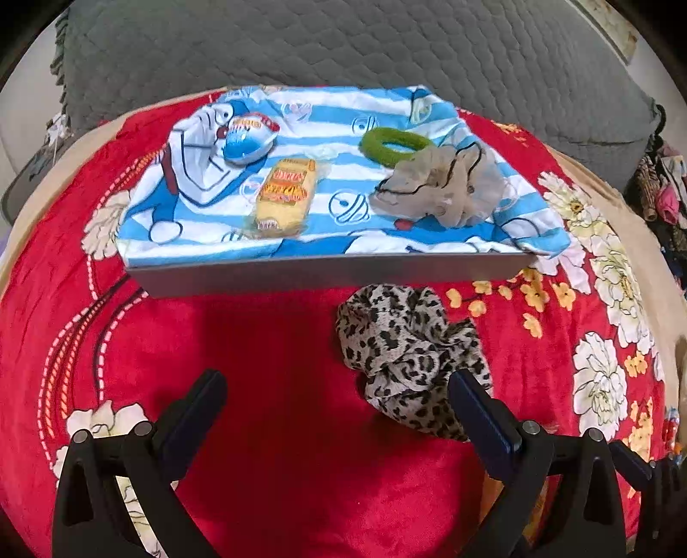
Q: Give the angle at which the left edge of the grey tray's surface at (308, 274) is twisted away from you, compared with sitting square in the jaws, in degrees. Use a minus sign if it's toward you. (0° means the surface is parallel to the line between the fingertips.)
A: -6
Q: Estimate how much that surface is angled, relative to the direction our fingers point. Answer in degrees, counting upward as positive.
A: -44
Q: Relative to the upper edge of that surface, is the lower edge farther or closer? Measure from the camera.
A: farther
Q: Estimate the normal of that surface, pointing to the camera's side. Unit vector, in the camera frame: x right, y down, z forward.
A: (0.12, 0.82, -0.56)
